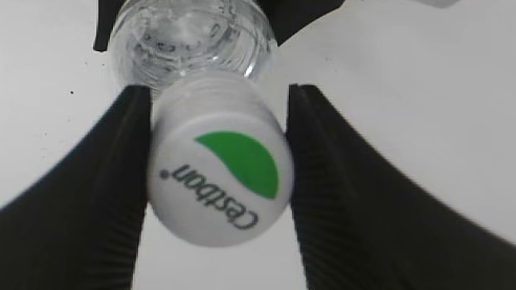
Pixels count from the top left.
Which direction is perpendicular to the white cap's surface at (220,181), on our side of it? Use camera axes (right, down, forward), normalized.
(0.11, 0.46, -0.88)
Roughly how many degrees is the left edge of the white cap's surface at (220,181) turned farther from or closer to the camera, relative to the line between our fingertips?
2 deg closer
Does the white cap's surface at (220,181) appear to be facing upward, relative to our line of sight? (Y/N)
N
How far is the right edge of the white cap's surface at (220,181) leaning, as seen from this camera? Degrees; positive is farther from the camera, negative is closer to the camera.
3
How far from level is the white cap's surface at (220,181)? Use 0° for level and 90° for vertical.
4 deg
